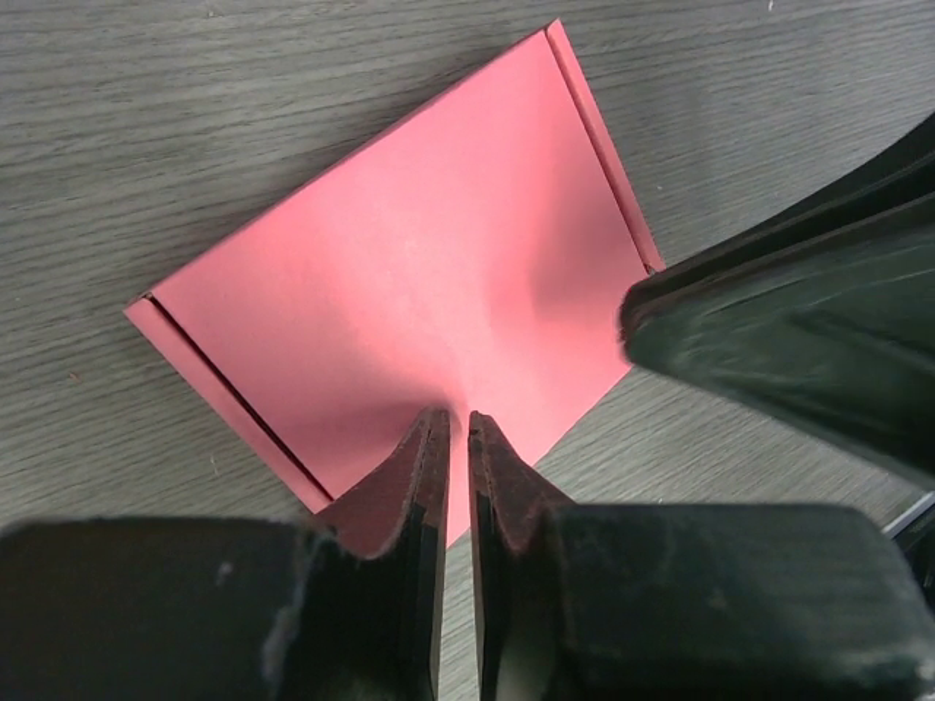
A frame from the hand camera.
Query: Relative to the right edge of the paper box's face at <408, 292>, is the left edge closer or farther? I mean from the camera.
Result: Closer
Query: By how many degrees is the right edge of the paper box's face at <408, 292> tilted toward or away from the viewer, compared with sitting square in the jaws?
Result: 28 degrees away
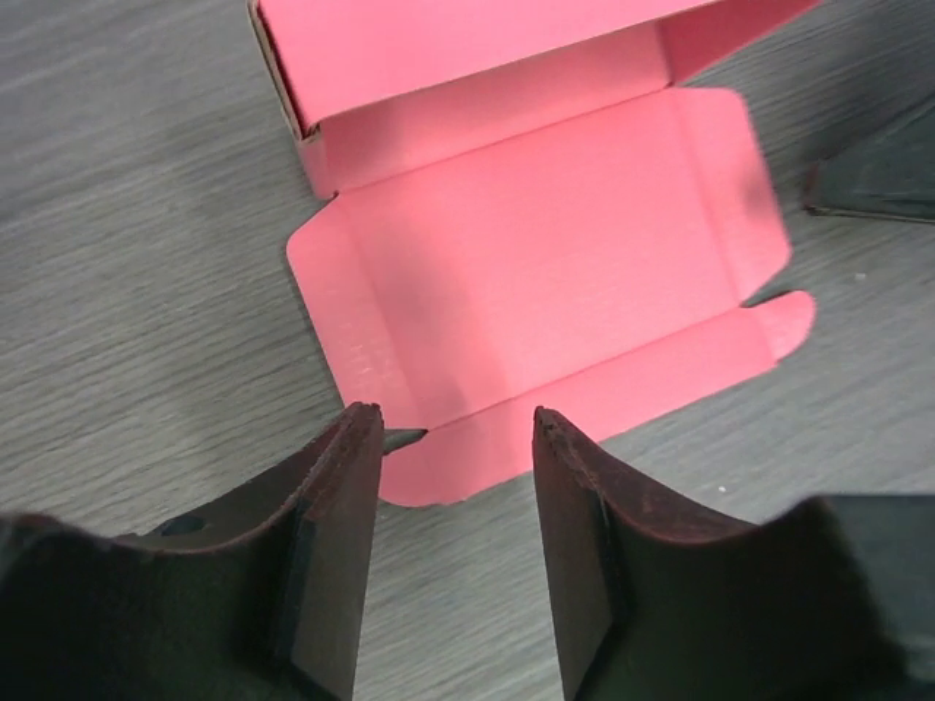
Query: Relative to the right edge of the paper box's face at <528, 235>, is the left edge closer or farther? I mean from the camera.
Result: Closer
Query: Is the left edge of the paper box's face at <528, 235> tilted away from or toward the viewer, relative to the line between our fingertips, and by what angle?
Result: 8 degrees toward
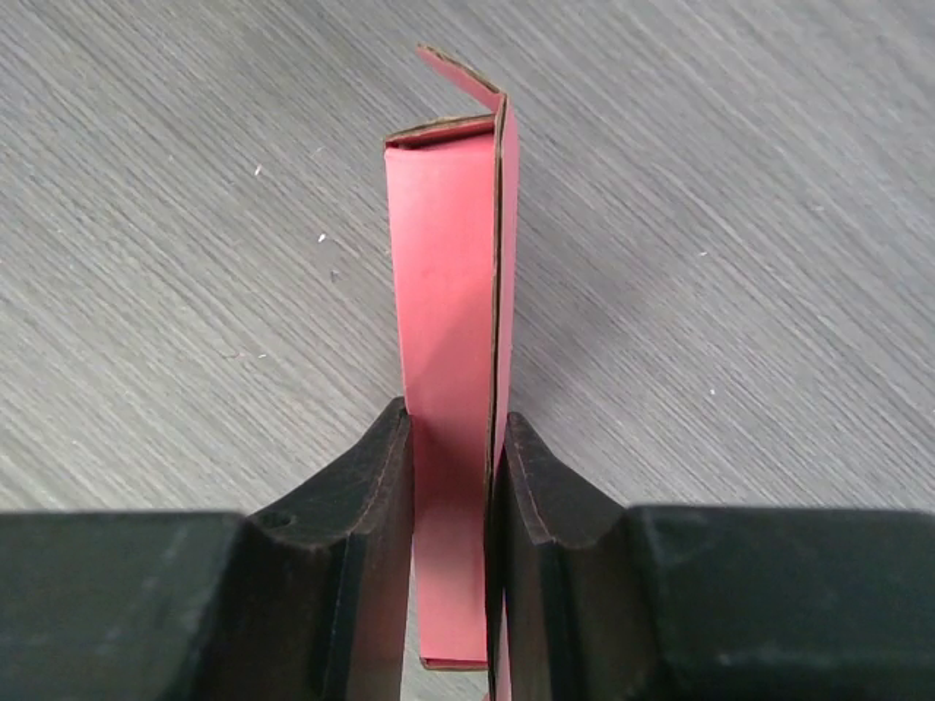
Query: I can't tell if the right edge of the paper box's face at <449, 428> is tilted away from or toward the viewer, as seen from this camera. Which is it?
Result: Toward
